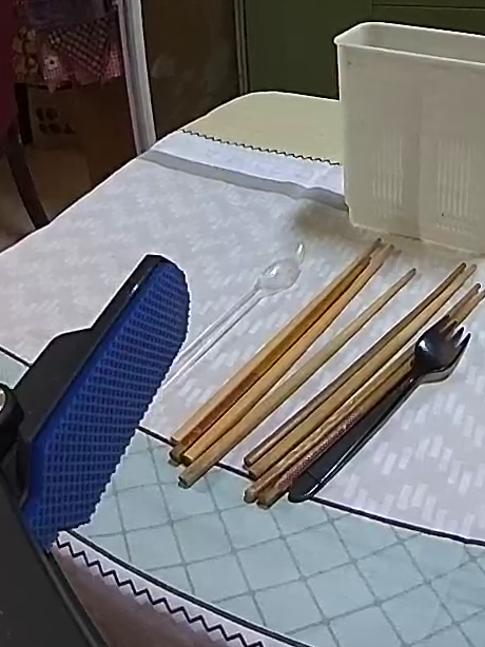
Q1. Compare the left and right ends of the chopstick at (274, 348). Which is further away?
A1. Right.

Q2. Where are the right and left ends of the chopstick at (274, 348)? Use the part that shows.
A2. (381, 242) and (167, 450)

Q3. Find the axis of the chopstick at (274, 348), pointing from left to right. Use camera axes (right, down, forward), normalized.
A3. (0.64, -0.57, 0.51)

